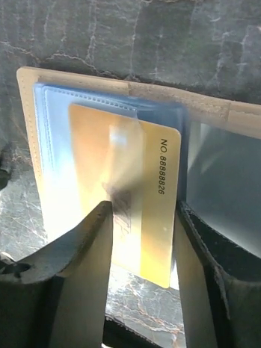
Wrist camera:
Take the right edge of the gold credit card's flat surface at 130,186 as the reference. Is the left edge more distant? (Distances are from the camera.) Yep
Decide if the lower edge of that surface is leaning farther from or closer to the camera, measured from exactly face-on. Farther from the camera
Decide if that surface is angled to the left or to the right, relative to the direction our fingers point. To the left
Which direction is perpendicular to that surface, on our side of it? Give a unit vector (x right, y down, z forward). x=-0.48, y=0.45, z=-0.75
